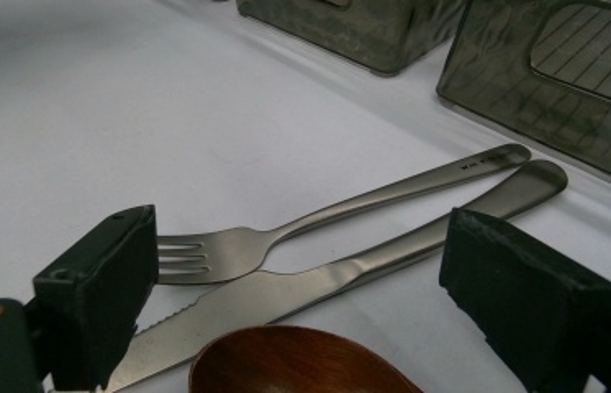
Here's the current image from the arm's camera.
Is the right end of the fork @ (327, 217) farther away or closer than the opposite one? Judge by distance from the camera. farther away
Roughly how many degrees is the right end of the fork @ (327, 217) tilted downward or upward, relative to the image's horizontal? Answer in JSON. {"direction": "up", "degrees": 20}
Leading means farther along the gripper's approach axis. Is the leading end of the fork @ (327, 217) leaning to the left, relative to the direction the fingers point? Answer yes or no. no
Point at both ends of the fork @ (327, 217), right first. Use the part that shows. (523, 146) and (157, 278)
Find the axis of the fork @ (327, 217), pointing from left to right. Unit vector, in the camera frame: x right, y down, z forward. x=0.91, y=-0.32, z=0.28
